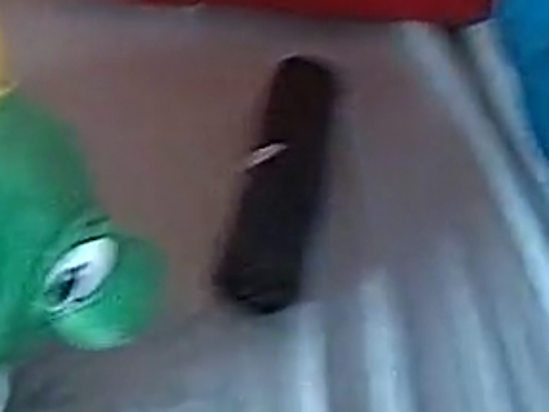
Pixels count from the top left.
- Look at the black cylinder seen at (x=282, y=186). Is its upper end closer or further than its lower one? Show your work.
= Ends: upper (x=308, y=56); lower (x=252, y=315)
Axis, lower to upper (right, down, forward): [0.15, -0.66, 0.74]
Result: Further.
